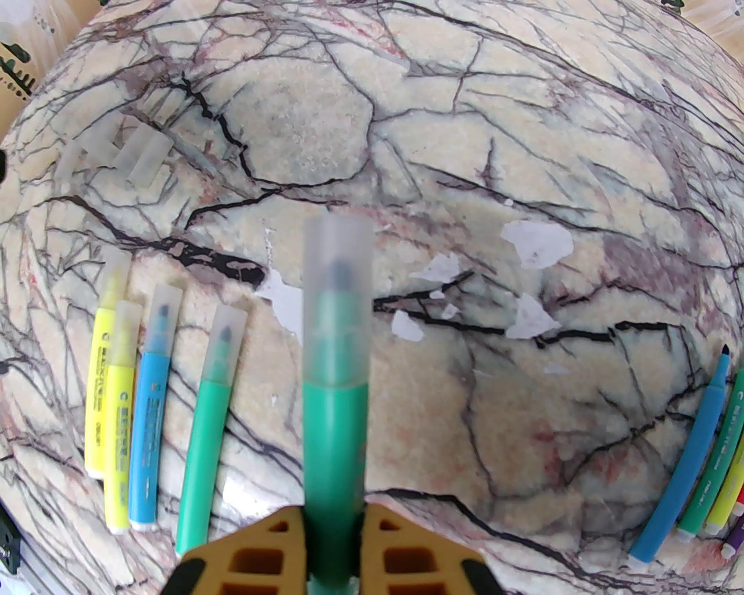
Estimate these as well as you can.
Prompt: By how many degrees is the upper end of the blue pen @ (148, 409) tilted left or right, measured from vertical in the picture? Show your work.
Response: Ends: upper (169, 285); lower (141, 530)
Result: Right by 7°

